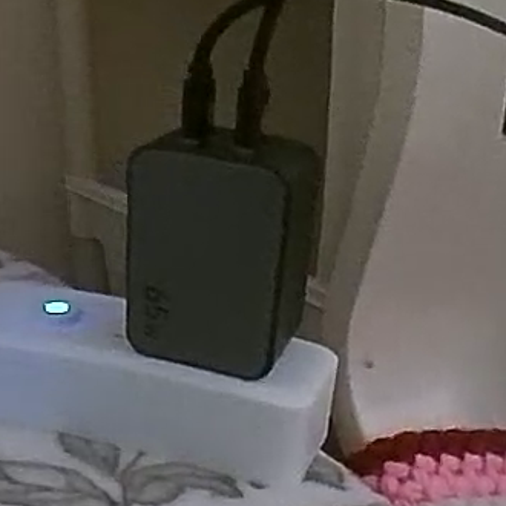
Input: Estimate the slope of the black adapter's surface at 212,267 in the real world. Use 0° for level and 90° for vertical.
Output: 87 degrees
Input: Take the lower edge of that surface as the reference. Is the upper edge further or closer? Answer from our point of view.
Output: Closer
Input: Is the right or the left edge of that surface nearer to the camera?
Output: The right edge
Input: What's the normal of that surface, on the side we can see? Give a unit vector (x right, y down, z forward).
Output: x=-0.24, y=0.34, z=-0.91
